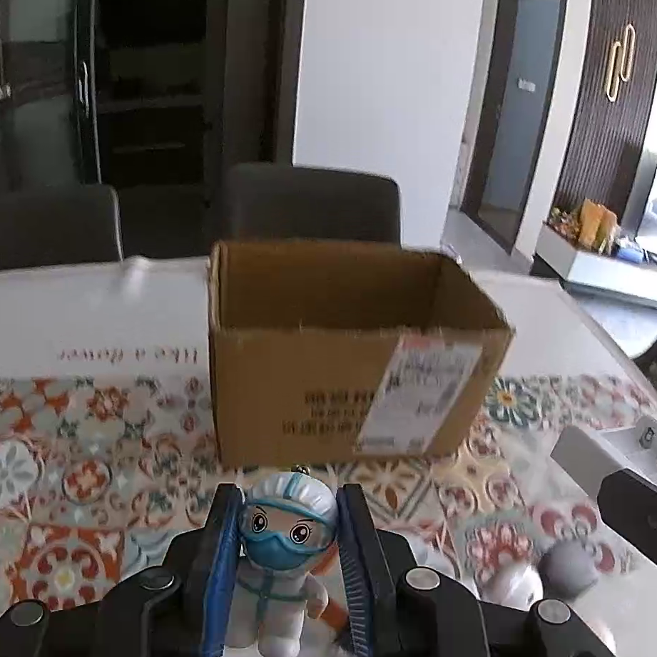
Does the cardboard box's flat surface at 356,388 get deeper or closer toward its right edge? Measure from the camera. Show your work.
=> Normal (right, down, forward): [0.17, 0.58, -0.80]
Result: Deeper
